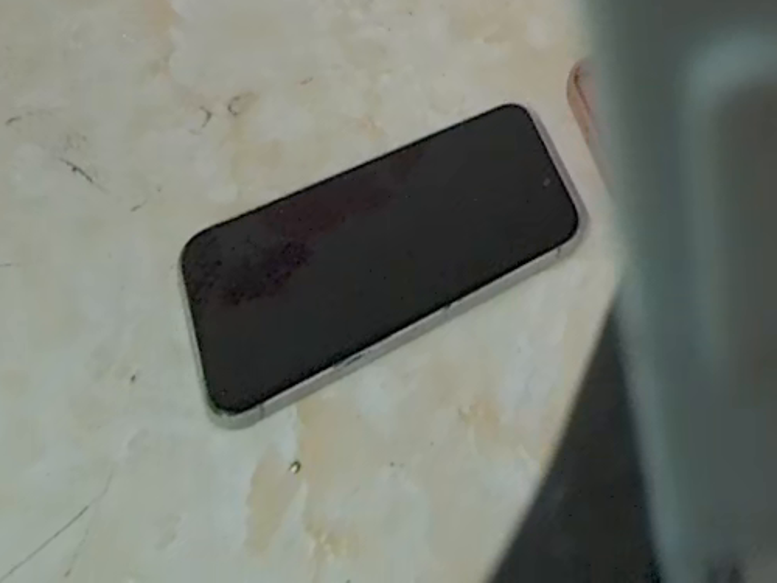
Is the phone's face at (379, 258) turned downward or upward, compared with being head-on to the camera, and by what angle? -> upward by 32 degrees
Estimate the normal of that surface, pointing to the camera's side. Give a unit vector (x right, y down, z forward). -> (0.04, -0.51, -0.86)
